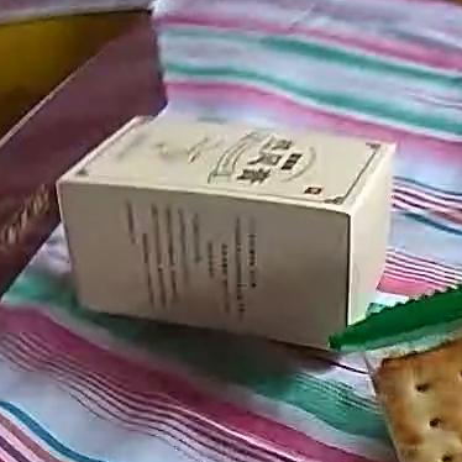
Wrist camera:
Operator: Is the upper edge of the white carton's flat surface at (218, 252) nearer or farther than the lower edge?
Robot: Nearer.
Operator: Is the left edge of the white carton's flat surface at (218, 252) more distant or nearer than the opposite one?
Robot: More distant.
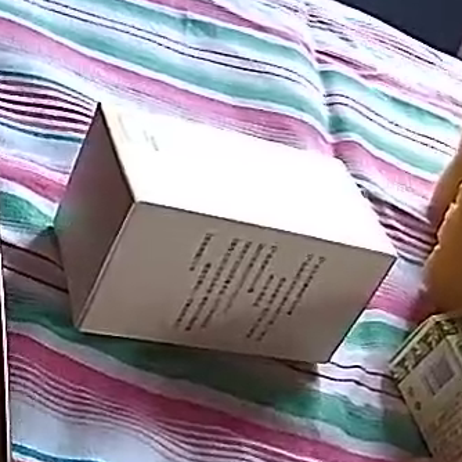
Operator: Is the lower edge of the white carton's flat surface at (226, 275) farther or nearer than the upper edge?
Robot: Farther.
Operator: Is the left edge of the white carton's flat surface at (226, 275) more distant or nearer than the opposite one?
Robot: Nearer.
